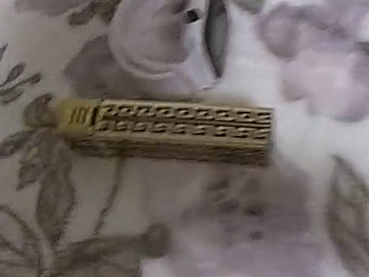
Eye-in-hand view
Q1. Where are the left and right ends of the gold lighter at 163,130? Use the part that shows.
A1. 55,122 and 271,142

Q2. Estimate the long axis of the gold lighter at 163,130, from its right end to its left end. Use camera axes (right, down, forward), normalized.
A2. x=-0.97, y=-0.10, z=0.22

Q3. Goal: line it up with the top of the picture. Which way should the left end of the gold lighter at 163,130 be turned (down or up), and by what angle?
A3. Turn it 5° down

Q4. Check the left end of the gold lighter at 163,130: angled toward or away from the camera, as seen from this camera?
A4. Away

